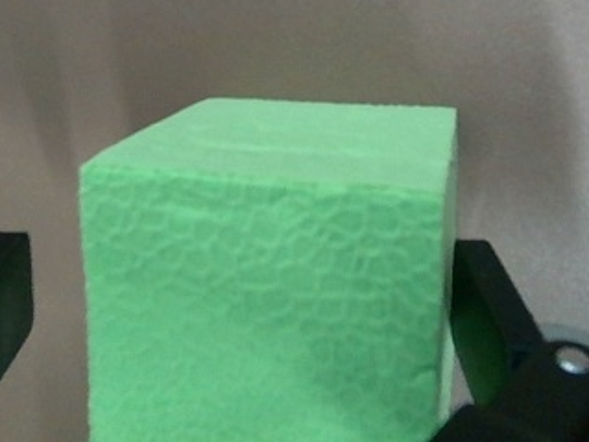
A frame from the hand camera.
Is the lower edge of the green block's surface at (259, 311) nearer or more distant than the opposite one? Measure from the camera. More distant.
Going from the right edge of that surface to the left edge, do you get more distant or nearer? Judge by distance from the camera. More distant.
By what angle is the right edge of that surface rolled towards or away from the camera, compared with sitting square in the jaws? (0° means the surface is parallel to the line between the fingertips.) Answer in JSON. {"direction": "towards", "degrees": 12}
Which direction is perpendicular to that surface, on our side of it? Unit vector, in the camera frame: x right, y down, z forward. x=-0.20, y=0.36, z=-0.91
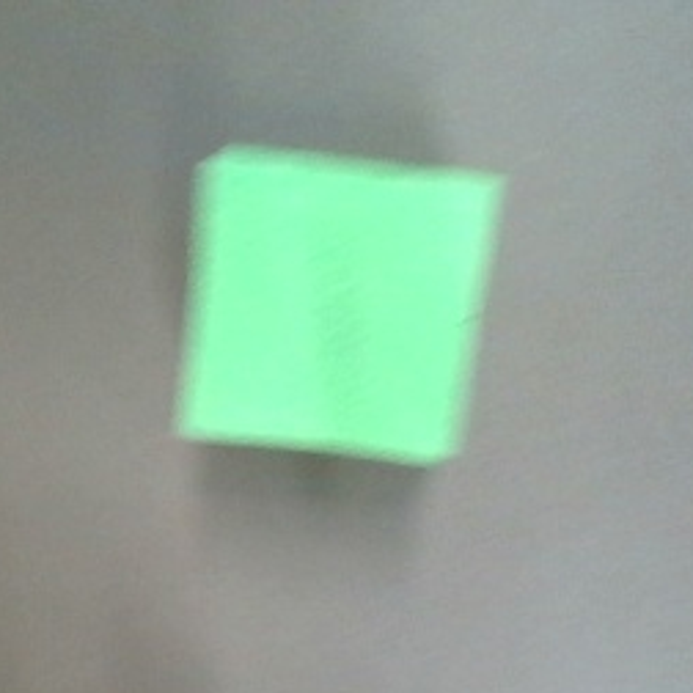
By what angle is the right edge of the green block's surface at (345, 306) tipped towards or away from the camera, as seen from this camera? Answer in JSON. {"direction": "towards", "degrees": 2}
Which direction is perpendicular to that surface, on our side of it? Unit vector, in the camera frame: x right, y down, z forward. x=-0.04, y=0.01, z=-1.00
